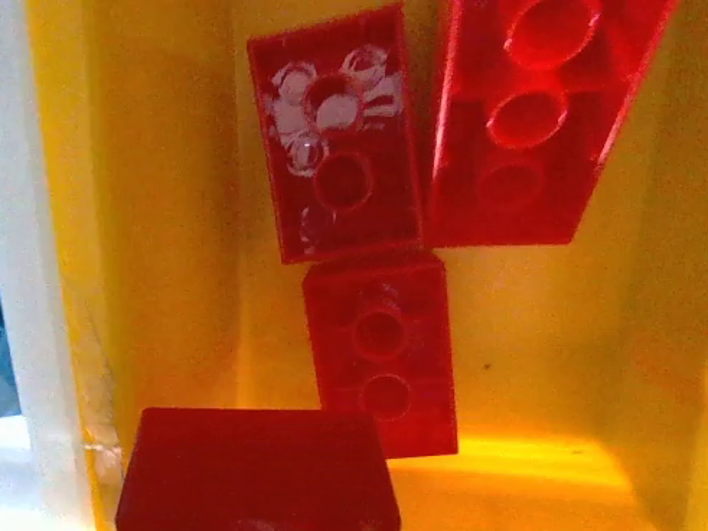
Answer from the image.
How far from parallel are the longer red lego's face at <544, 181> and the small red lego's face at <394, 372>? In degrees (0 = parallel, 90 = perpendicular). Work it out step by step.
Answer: Normal (right, down, forward): [-0.07, 0.70, -0.71]
Other normal: [0.06, 0.18, -0.98]
Result: 35 degrees
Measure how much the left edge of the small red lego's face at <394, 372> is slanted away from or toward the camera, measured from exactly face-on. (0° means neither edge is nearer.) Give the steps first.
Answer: Normal (right, down, forward): [0.06, 0.18, -0.98]
Result: 8 degrees toward
